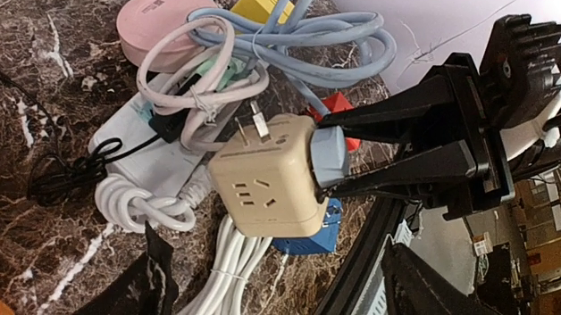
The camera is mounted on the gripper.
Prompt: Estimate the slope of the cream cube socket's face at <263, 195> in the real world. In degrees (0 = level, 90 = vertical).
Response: 80°.

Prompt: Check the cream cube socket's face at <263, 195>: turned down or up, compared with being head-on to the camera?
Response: Down.

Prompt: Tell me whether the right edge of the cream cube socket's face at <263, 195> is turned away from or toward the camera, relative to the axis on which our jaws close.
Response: Toward.

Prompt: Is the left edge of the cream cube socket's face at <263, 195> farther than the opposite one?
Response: Yes.

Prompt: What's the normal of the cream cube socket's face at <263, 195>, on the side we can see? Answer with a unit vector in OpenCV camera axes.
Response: (-0.34, 0.49, -0.81)

